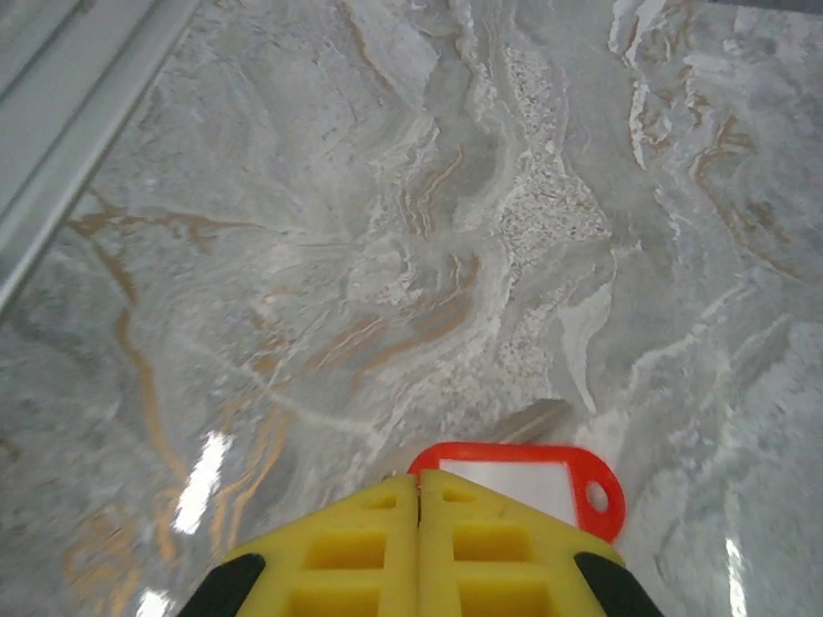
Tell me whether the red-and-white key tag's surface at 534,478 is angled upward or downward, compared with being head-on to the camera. Up
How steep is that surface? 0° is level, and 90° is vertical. 3°
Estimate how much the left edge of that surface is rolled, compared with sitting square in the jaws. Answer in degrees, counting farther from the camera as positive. -3
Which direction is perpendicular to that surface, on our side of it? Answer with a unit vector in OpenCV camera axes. [0.04, -0.50, -0.87]
